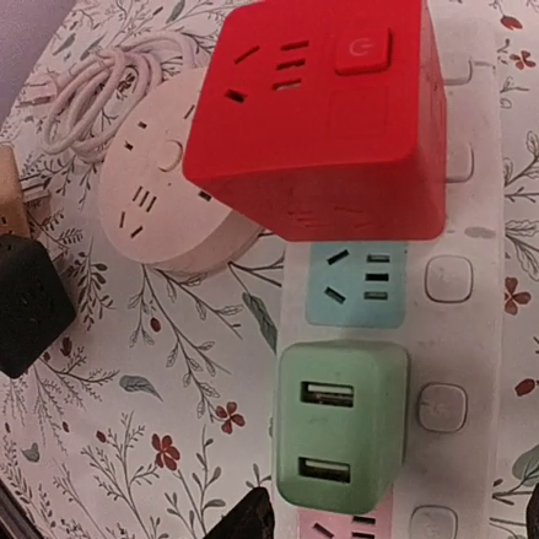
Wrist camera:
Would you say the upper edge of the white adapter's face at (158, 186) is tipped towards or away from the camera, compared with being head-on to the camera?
Away
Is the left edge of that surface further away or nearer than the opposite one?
Further away
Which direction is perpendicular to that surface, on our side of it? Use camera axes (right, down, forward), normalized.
x=-0.44, y=-0.18, z=-0.88
